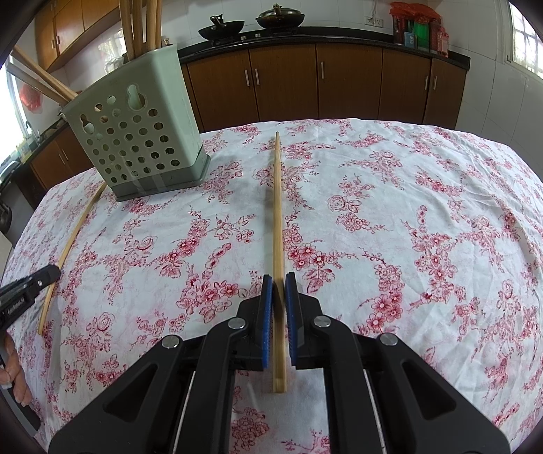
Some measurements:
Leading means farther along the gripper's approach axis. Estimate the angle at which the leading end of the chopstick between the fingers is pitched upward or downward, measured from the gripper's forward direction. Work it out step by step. Ends: upper <277, 131>; lower <280, 392>
Axis, lower to upper (right, down, forward): [0.01, -0.76, 0.65]
Fingers: [0.03, -0.26, 0.97]
Result: 35° up
